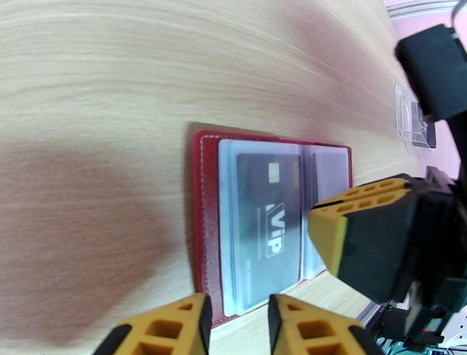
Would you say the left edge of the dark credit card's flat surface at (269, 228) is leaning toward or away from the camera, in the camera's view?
Toward.
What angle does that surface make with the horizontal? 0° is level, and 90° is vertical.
1°.
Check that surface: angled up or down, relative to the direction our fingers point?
Up.
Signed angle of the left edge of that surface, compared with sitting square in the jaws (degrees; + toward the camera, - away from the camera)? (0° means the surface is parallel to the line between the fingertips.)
37
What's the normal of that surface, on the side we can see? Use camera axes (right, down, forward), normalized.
(0.60, 0.02, -0.80)
